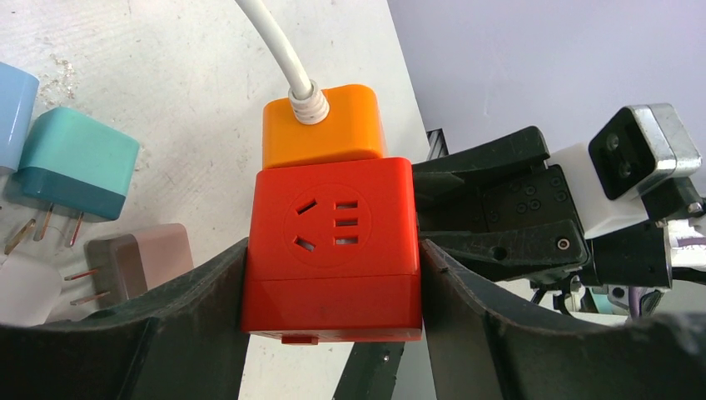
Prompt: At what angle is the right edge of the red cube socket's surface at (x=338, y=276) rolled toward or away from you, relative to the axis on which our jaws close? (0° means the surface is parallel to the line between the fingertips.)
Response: 5 degrees toward.

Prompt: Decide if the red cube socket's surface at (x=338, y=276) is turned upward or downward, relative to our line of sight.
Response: Up.

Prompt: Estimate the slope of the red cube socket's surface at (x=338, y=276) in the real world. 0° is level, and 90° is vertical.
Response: 66 degrees.

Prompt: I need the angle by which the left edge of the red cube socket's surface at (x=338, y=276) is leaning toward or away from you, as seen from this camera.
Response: 8 degrees away.

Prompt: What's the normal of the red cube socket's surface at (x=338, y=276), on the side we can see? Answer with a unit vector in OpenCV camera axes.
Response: [-0.10, -0.37, -0.92]

